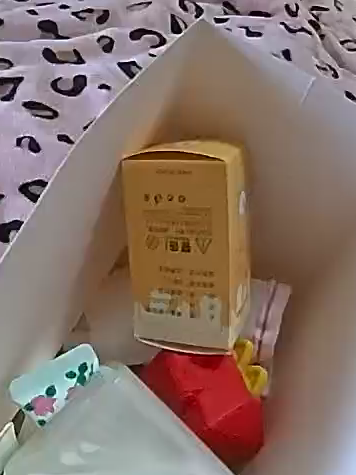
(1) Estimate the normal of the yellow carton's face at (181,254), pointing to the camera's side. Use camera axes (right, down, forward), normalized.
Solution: x=-0.31, y=0.27, z=-0.91
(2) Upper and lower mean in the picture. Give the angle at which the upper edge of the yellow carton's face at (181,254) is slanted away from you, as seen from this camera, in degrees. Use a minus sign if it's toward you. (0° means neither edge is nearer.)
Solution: -18
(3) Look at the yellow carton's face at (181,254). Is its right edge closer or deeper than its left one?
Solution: Closer.
